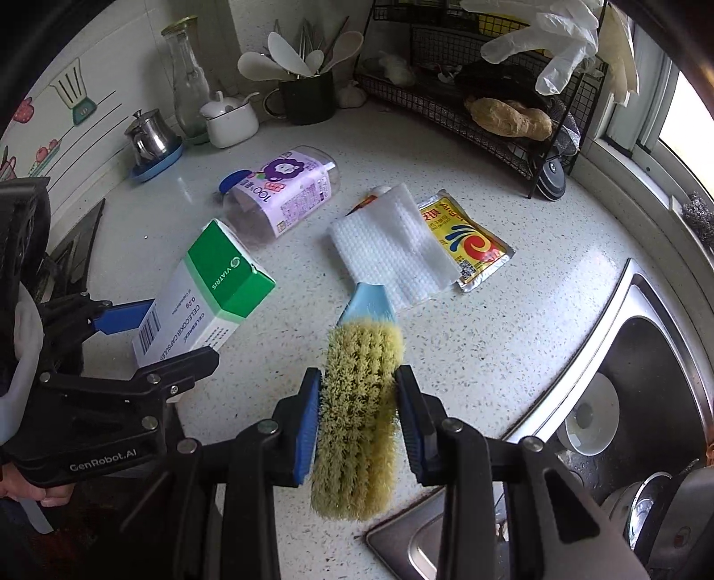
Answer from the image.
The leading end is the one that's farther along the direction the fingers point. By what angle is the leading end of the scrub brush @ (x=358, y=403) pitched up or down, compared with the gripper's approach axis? up by 48 degrees
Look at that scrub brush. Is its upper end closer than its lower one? no
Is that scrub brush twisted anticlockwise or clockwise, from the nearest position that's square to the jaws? clockwise
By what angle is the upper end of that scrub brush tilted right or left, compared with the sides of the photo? right by 6 degrees
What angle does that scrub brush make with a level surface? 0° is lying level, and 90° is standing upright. 0 degrees
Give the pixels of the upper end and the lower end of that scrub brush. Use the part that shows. (x=371, y=283) and (x=344, y=520)
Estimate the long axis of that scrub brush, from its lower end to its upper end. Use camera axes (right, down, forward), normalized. (0.11, -0.86, 0.51)
